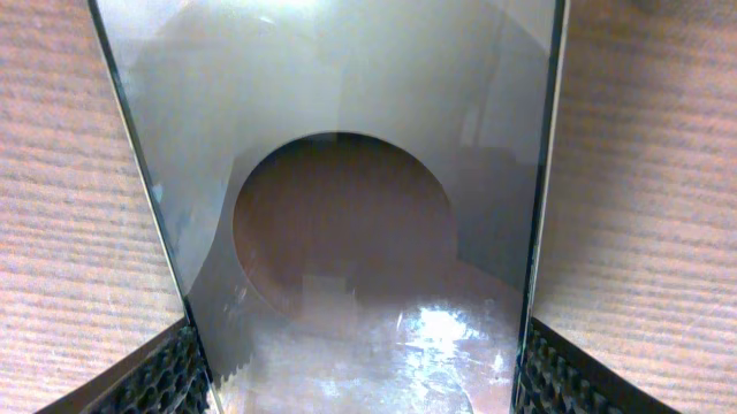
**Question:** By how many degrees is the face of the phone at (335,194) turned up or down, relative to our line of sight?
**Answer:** 16° down.

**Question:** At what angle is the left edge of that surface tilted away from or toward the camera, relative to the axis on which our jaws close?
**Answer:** 2° away from the camera.

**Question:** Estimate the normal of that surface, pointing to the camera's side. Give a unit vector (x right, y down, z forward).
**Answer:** (-0.04, 0.31, -0.95)

